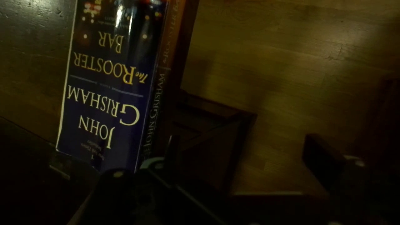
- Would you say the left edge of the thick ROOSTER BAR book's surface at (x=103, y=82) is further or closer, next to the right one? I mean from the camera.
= further
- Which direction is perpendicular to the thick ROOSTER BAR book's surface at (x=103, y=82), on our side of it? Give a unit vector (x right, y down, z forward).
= (-0.42, 0.05, -0.91)
